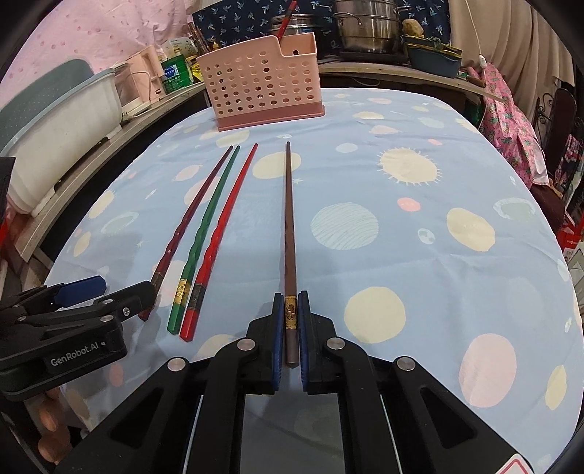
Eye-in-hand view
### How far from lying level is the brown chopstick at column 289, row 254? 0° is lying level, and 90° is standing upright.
3°

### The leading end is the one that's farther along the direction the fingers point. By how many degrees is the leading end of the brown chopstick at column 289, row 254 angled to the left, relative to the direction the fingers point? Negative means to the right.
2

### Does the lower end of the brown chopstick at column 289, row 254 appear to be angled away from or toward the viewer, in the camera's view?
Toward

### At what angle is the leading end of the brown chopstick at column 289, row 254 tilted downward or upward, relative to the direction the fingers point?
Up by 33°

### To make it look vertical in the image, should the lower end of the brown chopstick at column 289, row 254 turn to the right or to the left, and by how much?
Turn it left by 1°

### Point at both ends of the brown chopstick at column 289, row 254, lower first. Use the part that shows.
column 292, row 367 and column 287, row 141

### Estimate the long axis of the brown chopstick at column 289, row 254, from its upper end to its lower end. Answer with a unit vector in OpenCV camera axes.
[0.02, 0.72, -0.69]

